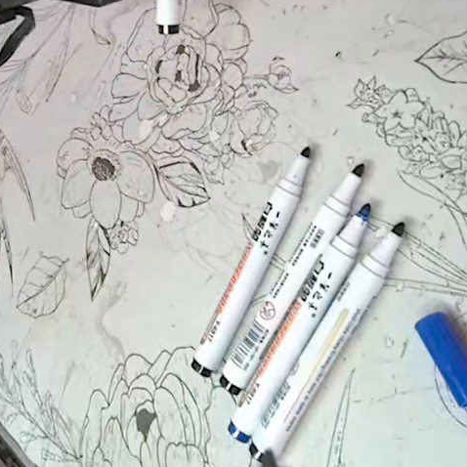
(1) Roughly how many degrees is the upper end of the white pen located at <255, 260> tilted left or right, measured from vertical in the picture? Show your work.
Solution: Ends: upper <309, 147>; lower <200, 374>
Result: 25° right
